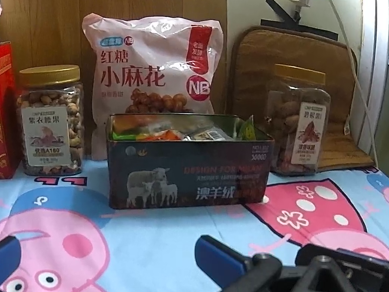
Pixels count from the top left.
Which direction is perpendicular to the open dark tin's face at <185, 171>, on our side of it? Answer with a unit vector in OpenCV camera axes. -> x=0.27, y=0.34, z=-0.90
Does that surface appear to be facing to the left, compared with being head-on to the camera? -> no
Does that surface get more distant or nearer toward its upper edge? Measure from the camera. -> nearer
